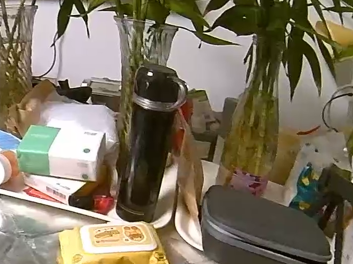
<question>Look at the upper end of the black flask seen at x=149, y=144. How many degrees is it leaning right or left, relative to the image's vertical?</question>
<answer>11° right</answer>
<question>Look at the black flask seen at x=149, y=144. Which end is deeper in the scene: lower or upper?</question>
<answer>lower</answer>
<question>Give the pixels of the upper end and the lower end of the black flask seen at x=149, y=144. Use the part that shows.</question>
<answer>x=162, y=65 and x=132, y=222</answer>
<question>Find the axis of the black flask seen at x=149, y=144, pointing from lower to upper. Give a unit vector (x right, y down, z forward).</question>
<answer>[0.23, -0.90, -0.36]</answer>
